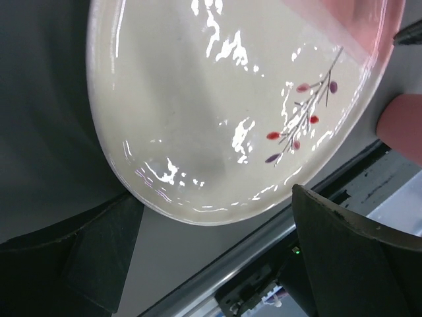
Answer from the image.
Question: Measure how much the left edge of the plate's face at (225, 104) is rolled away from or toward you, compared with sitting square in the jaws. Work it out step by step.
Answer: Normal (right, down, forward): (0.52, 0.46, -0.72)
Line between the fingertips: (1.00, 0.00, -0.03)
Result: 33° toward me

